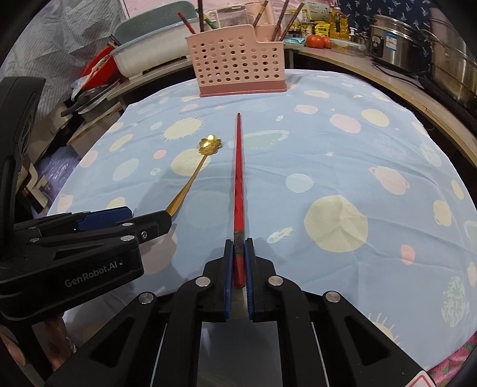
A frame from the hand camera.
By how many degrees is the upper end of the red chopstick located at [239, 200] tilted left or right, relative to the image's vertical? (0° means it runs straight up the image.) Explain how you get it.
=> Ends: upper [239, 112]; lower [239, 287]
Result: 0 degrees
